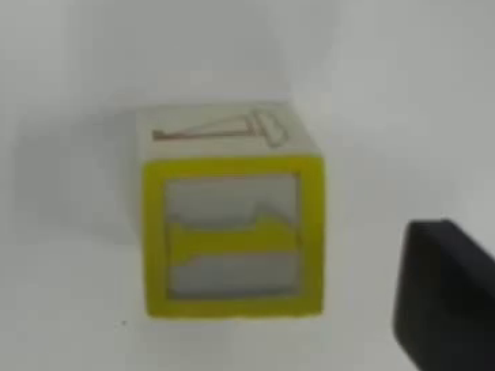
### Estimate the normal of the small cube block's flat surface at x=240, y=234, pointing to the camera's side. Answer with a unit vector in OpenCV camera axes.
x=0.12, y=0.18, z=-0.98

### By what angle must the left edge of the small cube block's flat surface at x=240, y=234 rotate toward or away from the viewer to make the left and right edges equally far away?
turn it away from the viewer by 7 deg

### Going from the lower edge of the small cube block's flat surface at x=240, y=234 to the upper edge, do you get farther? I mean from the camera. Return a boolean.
false

